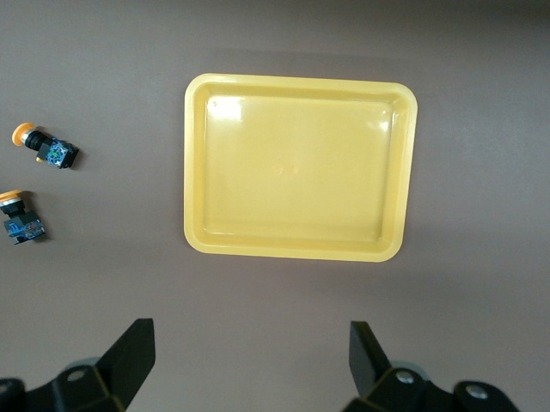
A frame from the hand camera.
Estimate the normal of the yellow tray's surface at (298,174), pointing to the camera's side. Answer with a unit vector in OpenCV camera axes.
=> x=-0.02, y=0.17, z=-0.99
